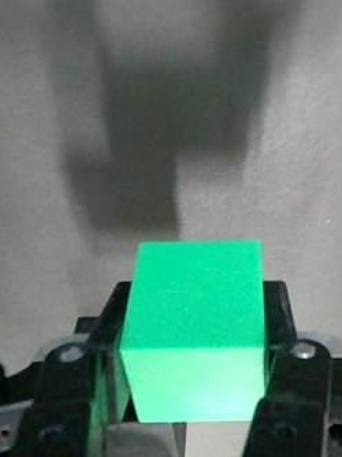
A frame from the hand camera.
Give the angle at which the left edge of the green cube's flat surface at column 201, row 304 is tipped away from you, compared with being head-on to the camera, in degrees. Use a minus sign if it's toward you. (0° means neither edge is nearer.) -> 3
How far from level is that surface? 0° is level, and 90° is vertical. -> 89 degrees.
